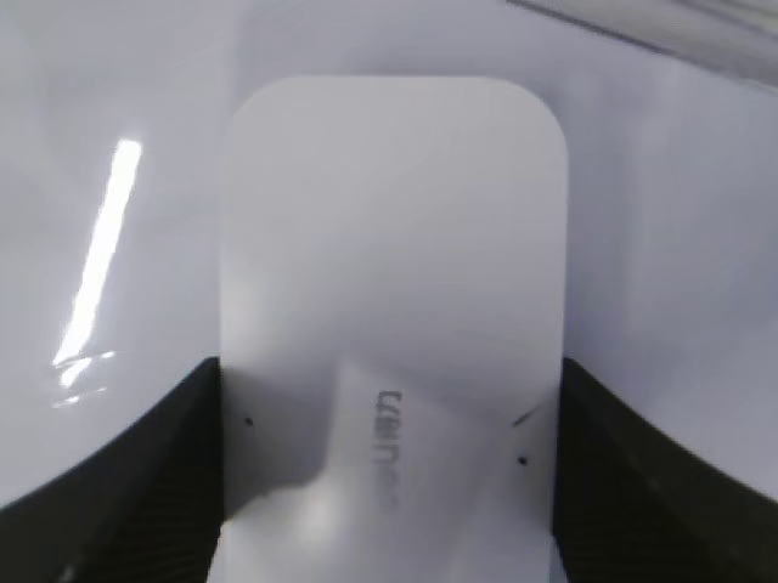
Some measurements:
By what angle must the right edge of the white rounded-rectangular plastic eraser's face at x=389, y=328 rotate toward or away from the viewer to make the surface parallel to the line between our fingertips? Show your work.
Normal (right, down, forward): [-0.04, 0.10, -0.99]
Line between the fingertips: [1.00, -0.01, 0.02]
Result: Turn it away from the viewer by 4°
